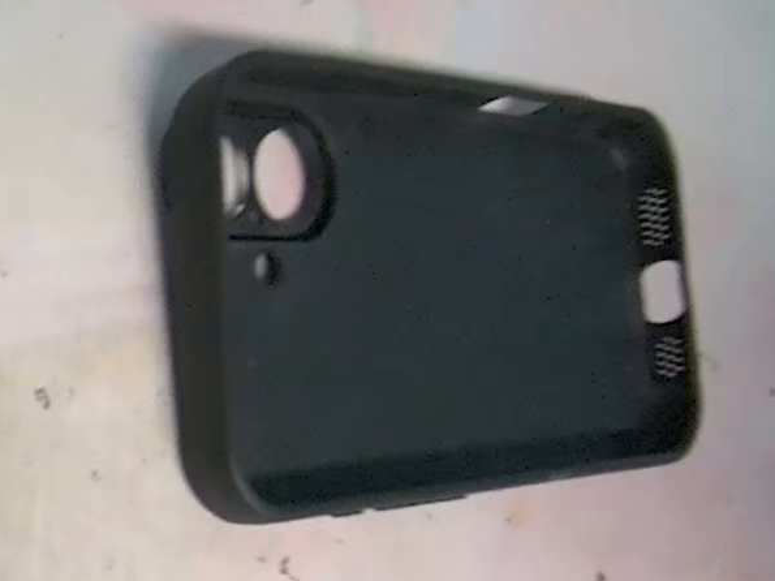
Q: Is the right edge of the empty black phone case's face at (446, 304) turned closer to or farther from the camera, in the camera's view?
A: Farther
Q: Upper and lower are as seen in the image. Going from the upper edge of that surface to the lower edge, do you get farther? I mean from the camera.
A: No
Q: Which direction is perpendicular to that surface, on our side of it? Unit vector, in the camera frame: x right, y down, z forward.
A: [0.83, -0.24, -0.50]
